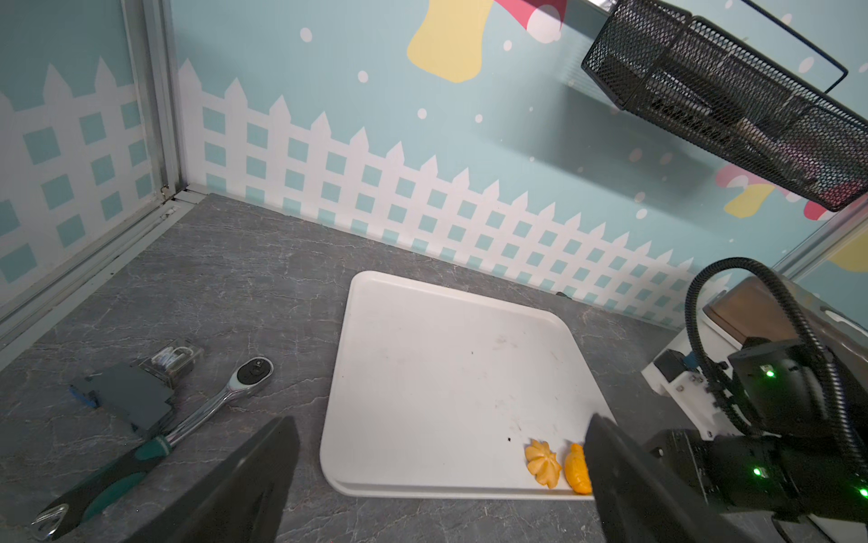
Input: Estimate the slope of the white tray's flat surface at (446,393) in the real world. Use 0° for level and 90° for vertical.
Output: 0°.
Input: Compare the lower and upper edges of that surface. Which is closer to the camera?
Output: Lower.
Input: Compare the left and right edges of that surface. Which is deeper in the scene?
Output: Right.
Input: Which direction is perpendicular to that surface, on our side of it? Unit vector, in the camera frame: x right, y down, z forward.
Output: x=0.34, y=-0.75, z=-0.57
